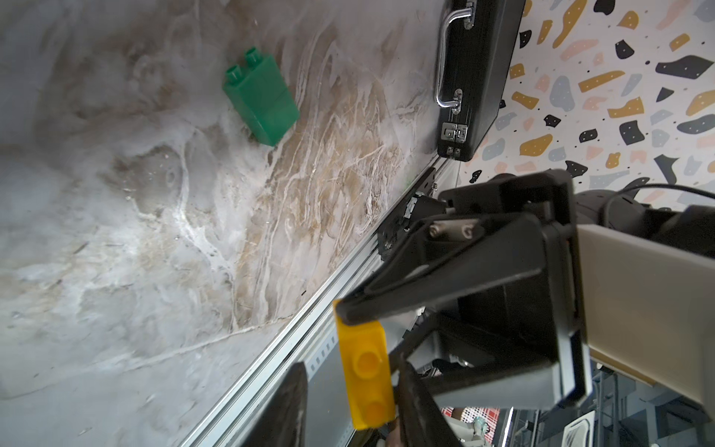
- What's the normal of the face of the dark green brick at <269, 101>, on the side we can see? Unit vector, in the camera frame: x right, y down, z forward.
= x=0.79, y=0.31, z=-0.53
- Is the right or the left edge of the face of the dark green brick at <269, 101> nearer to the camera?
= left
